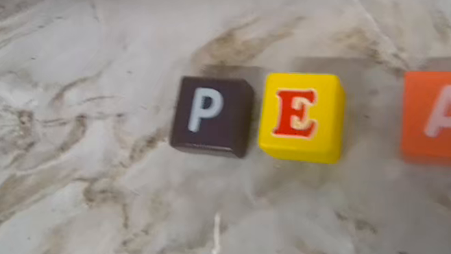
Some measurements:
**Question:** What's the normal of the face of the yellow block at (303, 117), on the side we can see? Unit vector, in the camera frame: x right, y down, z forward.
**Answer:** [-0.38, -0.26, -0.89]

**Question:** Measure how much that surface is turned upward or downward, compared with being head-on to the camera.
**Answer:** Upward by 16°.

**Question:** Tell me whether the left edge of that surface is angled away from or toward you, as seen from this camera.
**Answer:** Away from me.

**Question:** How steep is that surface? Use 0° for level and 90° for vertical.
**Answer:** 0°.

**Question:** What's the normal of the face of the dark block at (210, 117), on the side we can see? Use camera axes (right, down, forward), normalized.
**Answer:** [-0.39, -0.26, -0.89]

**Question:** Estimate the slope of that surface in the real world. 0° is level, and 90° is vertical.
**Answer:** 0°.

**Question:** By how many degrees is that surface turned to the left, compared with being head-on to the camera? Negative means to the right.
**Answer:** 26

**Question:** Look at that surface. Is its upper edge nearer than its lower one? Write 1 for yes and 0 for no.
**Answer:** 0

